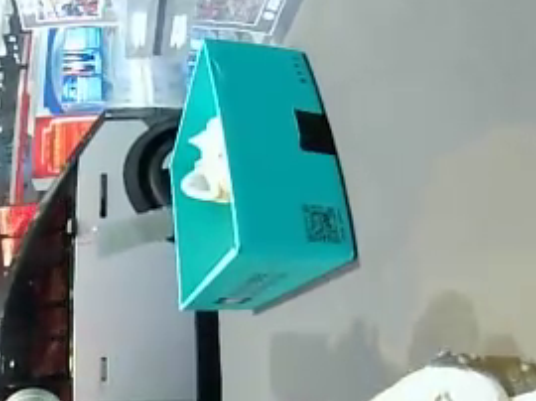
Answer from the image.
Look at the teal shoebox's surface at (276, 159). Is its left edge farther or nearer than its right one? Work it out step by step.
Normal (right, down, forward): x=0.37, y=-0.41, z=-0.83
Result: Nearer.
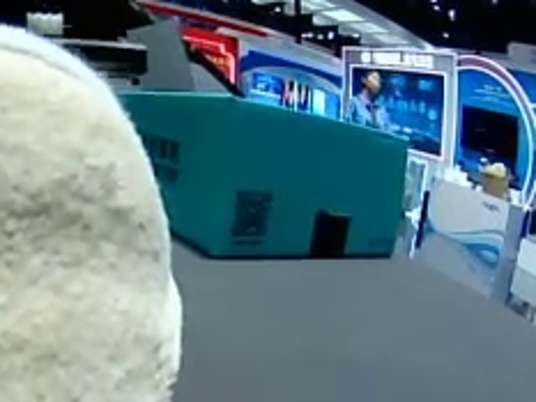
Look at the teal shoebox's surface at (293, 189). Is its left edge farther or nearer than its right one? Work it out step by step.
Normal (right, down, forward): x=0.64, y=0.21, z=-0.74
Result: Nearer.
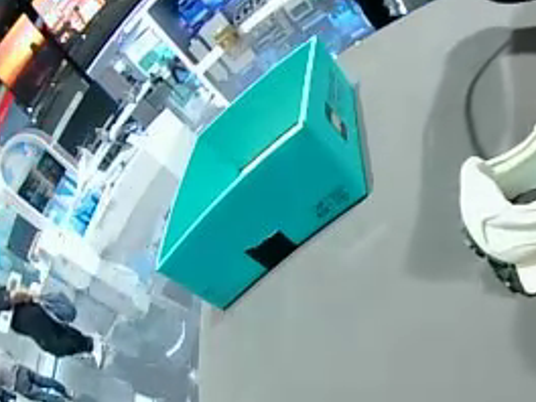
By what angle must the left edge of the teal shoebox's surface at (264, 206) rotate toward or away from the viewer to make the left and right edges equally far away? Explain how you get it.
Normal (right, down, forward): x=-0.01, y=0.58, z=-0.81
Result: Turn it 1° toward the viewer.
